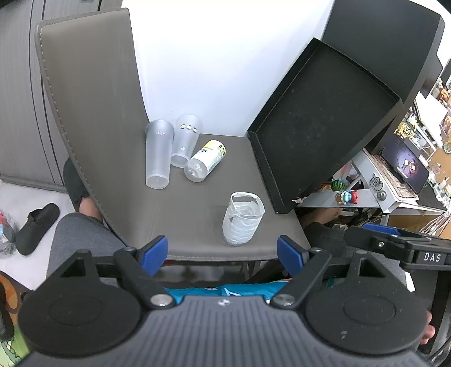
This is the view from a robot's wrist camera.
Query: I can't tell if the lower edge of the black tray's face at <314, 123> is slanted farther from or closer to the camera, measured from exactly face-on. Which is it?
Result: closer
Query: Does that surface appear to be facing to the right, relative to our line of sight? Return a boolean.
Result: false
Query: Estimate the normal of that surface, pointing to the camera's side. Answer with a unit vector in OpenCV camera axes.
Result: (-0.87, -0.18, -0.46)
